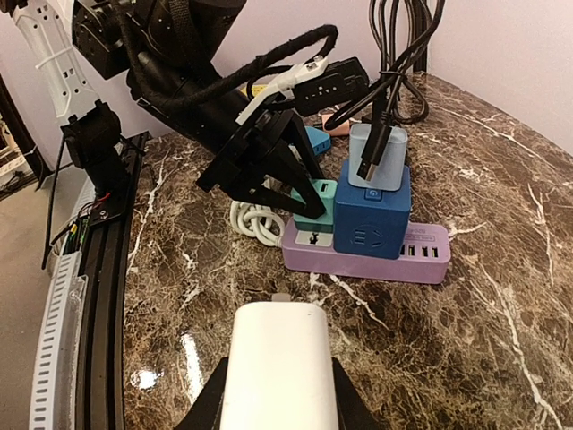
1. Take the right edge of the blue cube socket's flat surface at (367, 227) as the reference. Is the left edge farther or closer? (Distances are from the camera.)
farther
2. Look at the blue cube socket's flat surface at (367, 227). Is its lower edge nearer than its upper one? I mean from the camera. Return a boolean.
false
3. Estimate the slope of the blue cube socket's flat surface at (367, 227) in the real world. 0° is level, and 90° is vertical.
89 degrees
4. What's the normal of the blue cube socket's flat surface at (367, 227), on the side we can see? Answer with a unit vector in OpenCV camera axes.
x=-0.28, y=0.69, z=-0.66
